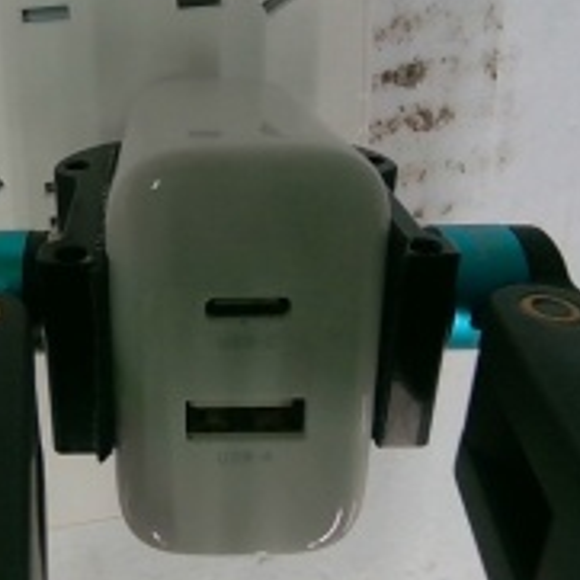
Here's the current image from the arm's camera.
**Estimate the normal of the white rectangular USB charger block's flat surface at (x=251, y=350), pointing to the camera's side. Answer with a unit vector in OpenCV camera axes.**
x=0.21, y=0.38, z=-0.90

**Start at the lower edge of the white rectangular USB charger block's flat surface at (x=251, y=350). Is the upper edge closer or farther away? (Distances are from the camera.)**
Closer.

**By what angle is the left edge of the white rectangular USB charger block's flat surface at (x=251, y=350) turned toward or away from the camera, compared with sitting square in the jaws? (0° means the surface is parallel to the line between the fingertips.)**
Toward the camera by 1°.

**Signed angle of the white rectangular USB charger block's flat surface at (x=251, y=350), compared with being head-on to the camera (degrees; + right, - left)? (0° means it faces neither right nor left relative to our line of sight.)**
10

